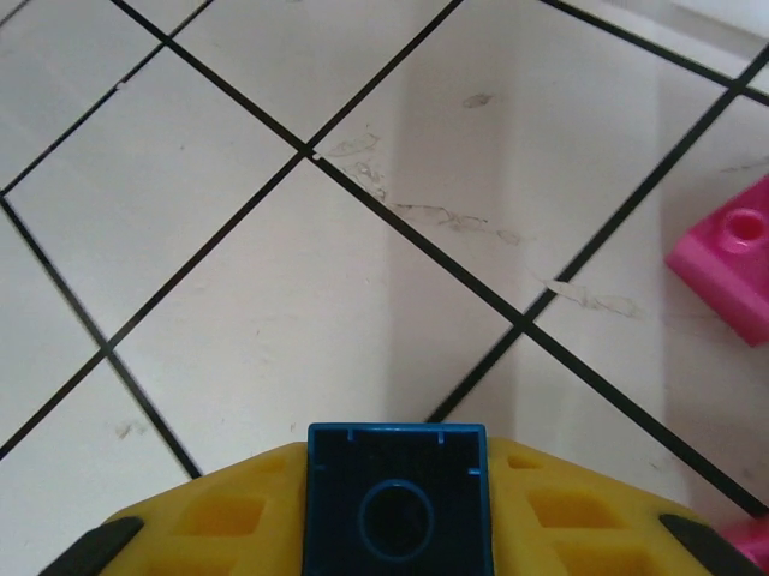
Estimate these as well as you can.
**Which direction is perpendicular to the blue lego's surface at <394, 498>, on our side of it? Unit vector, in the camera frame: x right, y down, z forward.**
x=-0.09, y=-0.27, z=-0.96

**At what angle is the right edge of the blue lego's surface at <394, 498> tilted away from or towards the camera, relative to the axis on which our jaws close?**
Towards the camera by 4°

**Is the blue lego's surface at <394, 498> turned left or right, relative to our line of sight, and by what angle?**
Left by 4°

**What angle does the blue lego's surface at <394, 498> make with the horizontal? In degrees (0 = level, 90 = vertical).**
9°

